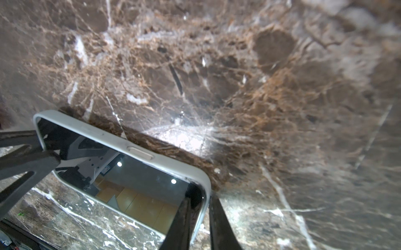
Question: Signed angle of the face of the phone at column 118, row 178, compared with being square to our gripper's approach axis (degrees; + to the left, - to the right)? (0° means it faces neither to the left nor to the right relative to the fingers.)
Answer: 16

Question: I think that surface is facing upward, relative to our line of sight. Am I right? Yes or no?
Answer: no

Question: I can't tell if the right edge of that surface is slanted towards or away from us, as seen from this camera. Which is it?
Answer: towards us

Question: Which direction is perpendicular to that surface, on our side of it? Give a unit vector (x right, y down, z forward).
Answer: (-0.26, 0.41, -0.87)

